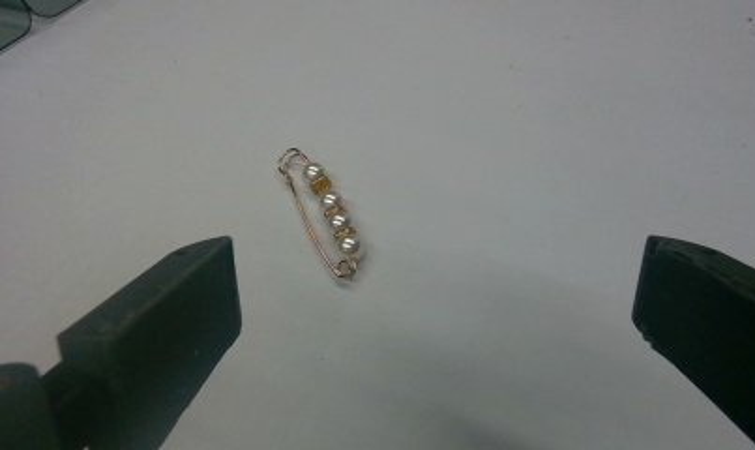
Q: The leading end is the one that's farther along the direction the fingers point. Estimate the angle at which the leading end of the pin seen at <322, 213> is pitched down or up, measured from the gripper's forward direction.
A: 35° up
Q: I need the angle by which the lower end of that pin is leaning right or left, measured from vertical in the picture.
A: 26° right
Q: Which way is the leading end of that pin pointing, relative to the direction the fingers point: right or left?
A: left
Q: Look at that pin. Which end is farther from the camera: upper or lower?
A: upper
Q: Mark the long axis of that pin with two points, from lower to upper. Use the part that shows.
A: <353, 276> and <291, 149>
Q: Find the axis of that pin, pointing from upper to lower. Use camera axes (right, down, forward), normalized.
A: x=0.41, y=0.72, z=-0.56
